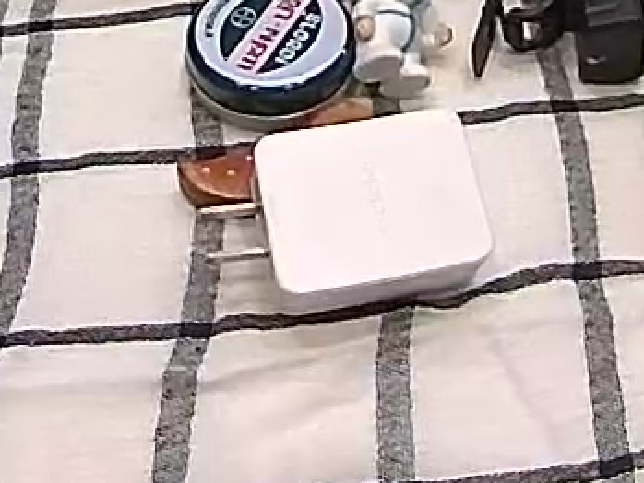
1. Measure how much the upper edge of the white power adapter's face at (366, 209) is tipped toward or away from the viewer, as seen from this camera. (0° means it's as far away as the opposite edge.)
Away by 21 deg
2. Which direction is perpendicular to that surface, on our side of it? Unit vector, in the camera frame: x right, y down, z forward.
[0.07, -0.33, -0.94]
